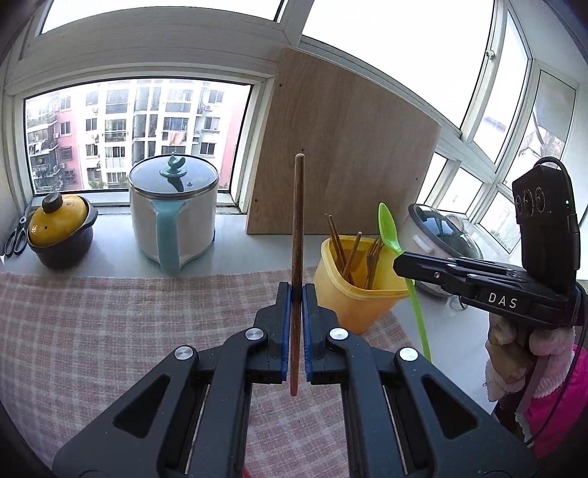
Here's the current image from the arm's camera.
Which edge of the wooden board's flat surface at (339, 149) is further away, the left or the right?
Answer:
The right edge.
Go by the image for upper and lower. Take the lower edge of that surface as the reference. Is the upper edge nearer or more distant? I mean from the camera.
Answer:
Nearer.
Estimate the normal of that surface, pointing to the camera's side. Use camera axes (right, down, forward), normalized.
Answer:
(0.37, 0.53, -0.76)
